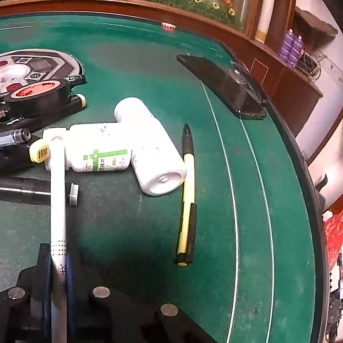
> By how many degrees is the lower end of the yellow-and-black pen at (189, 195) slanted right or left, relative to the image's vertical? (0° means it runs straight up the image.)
1° left
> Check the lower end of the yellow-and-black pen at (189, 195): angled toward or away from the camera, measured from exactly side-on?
toward
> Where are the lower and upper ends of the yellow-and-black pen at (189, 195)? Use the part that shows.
(184, 266) and (185, 123)
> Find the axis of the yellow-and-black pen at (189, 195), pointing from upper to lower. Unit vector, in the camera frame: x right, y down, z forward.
(-0.04, 0.75, -0.67)
